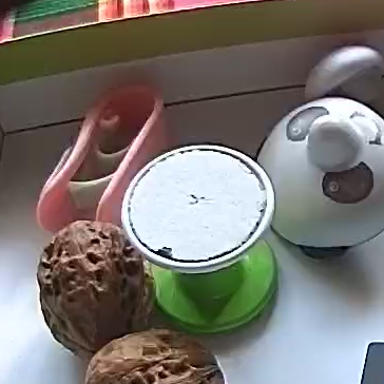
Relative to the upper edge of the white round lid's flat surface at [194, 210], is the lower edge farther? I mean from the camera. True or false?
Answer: False
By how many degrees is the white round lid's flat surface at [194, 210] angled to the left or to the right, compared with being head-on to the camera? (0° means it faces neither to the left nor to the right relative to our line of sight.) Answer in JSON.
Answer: {"direction": "left", "degrees": 8}
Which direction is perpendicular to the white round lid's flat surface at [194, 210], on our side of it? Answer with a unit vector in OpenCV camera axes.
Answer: (-0.11, -0.63, -0.77)
